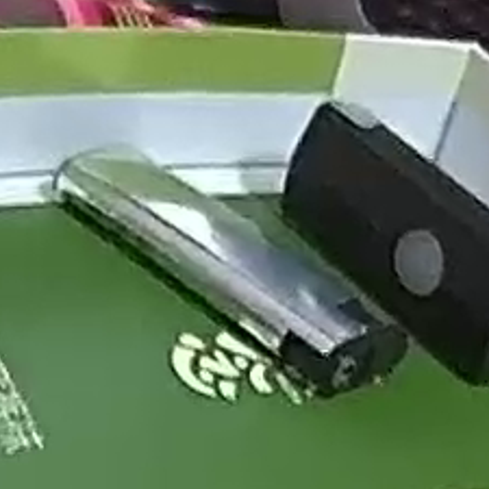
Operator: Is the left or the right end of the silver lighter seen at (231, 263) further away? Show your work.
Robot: Ends: right (392, 376); left (66, 156)
Axis, left to right (right, down, forward): [0.72, 0.48, -0.50]
Result: Left.
